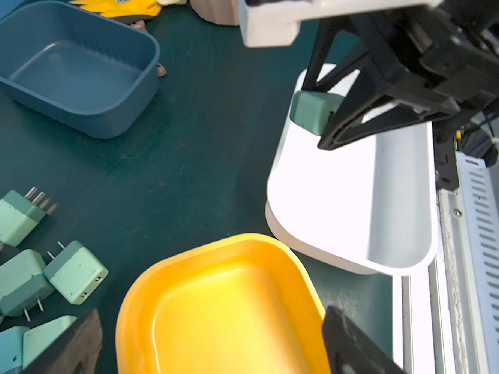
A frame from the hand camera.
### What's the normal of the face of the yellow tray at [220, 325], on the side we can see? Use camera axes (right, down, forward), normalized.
(0.19, -0.39, -0.90)

